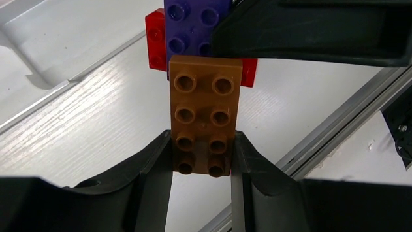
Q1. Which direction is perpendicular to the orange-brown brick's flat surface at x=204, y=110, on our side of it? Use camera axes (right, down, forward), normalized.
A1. (-0.07, 0.45, -0.89)

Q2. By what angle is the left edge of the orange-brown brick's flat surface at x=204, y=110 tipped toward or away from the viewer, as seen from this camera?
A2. Away by 5°

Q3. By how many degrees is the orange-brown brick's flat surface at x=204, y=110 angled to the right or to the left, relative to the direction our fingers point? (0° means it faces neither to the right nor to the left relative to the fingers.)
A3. Left by 3°

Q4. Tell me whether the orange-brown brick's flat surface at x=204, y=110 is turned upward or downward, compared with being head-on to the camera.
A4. Down

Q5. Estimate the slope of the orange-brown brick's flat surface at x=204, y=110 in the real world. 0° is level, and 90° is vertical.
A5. 26°

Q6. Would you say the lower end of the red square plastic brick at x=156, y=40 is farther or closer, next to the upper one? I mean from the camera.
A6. Farther

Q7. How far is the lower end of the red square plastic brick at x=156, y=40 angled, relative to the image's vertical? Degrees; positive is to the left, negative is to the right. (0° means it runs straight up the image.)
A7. -3

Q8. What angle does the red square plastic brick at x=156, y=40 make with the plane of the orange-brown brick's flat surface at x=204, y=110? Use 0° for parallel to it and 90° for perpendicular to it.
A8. 7°

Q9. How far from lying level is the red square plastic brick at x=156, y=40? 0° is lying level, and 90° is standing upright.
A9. 23°

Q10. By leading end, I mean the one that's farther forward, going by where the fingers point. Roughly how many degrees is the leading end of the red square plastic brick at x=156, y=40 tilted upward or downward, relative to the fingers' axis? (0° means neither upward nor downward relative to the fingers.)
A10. Up by 72°

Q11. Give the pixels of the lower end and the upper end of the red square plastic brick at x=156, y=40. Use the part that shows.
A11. x=158, y=71 and x=154, y=8

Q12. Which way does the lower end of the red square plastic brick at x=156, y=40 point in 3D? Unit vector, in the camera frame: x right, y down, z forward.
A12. (-0.04, 0.83, 0.56)

